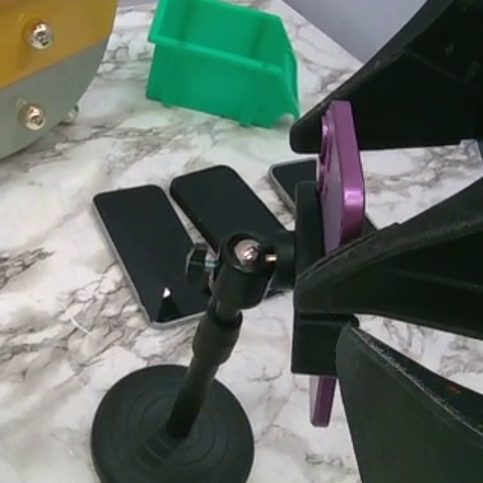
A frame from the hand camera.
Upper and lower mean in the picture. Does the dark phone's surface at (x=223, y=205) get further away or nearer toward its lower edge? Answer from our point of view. Nearer
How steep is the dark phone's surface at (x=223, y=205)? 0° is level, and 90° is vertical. 1°
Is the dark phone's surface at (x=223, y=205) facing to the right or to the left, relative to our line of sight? Right
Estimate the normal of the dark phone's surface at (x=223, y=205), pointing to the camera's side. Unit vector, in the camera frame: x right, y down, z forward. (0.27, -0.65, -0.71)
